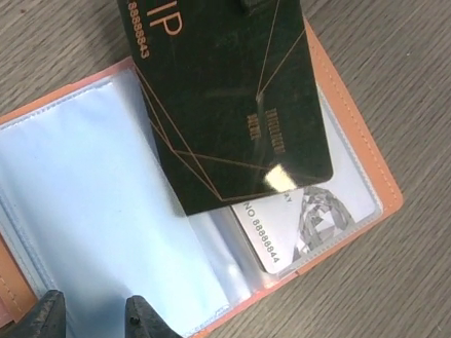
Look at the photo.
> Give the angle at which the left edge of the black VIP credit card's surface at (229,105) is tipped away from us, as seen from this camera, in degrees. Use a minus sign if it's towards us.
-3
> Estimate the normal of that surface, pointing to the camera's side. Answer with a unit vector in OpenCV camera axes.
x=0.05, y=0.08, z=-1.00
